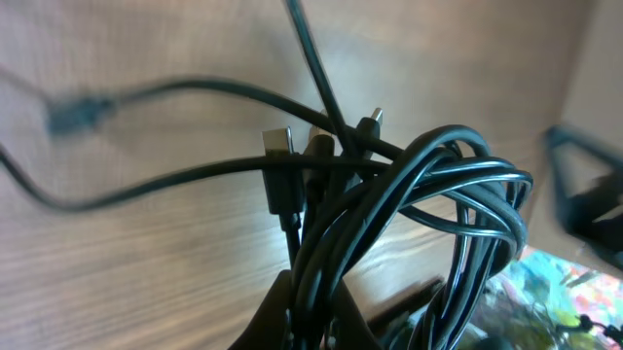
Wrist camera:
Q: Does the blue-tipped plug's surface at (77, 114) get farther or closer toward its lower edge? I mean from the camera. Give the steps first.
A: Normal (right, down, forward): [0.60, 0.29, -0.74]
Result: Farther
